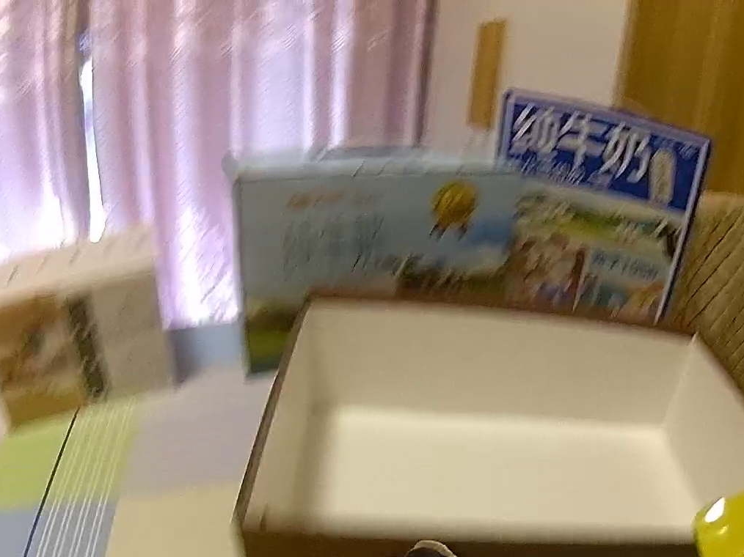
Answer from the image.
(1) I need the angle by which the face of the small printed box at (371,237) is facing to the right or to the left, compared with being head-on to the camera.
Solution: 20° right
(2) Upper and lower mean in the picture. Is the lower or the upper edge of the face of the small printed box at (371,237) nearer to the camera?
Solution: Upper
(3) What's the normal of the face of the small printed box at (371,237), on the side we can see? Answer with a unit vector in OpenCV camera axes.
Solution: (0.32, 0.38, -0.87)
